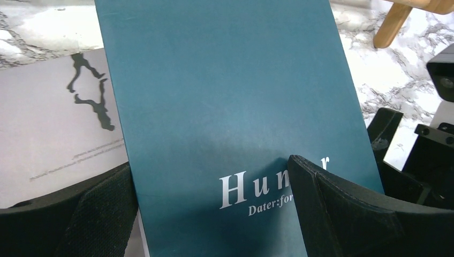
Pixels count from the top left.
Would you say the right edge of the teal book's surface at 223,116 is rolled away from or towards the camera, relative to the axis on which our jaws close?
away from the camera
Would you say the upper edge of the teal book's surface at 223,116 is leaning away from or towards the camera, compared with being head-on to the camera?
away from the camera
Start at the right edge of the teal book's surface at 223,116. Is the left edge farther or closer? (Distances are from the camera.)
closer
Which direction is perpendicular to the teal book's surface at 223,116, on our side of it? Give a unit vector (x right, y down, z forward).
(0.32, -0.11, -0.94)
